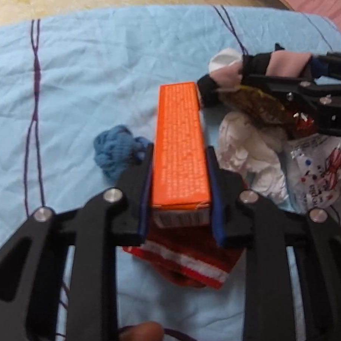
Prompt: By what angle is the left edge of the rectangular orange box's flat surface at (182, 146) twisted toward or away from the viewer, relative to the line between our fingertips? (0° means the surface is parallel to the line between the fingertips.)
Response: Away by 5 degrees.

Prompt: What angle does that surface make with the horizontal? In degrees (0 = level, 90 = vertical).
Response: 26 degrees.

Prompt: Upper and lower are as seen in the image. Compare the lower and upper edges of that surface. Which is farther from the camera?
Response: Upper.

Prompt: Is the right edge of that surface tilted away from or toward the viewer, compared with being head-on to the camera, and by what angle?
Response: Toward by 6 degrees.

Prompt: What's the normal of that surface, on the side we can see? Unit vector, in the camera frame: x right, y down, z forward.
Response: [-0.11, -0.57, -0.82]

